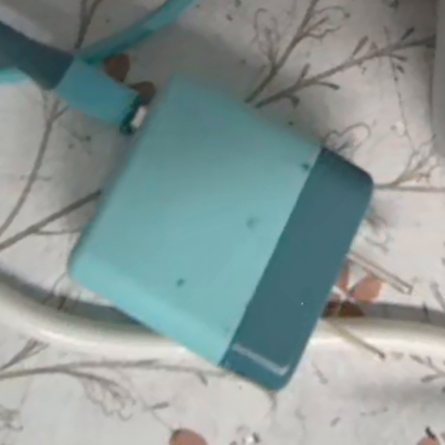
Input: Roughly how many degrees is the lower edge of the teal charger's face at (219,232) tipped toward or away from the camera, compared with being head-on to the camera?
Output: 2 degrees toward the camera
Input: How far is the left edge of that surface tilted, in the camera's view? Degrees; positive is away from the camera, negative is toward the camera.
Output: -3
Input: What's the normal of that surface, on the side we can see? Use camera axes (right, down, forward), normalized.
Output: (0.06, -0.04, -1.00)
